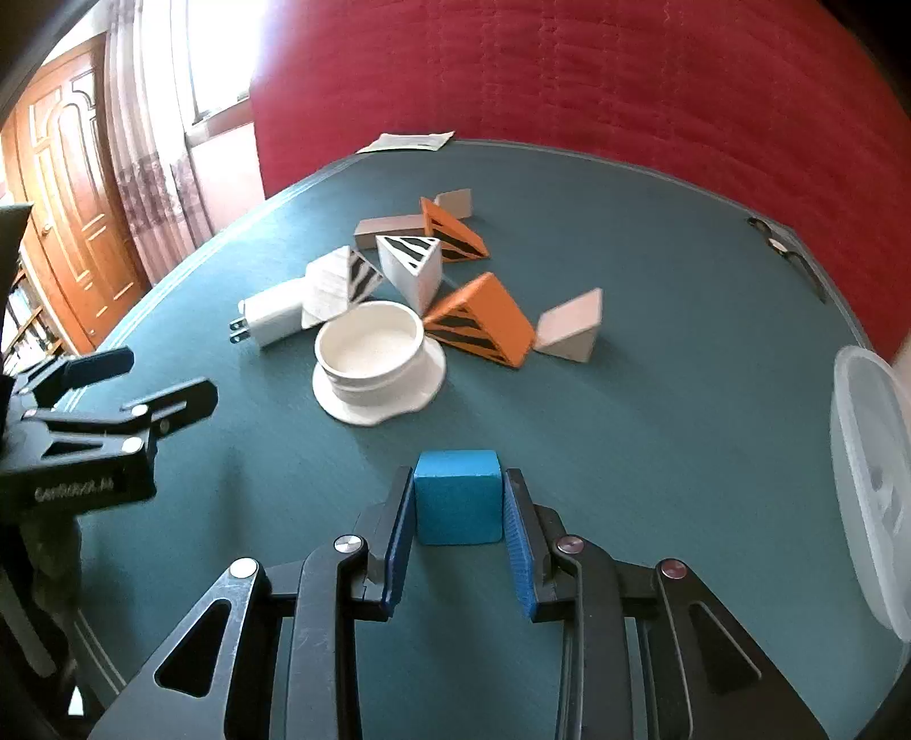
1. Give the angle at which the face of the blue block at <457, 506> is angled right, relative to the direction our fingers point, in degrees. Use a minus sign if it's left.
0
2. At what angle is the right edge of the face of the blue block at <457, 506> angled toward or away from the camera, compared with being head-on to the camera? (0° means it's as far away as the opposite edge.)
0 degrees
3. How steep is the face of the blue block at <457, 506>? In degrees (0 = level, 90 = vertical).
44 degrees
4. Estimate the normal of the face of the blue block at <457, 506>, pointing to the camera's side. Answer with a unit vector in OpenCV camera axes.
x=0.00, y=0.04, z=-1.00
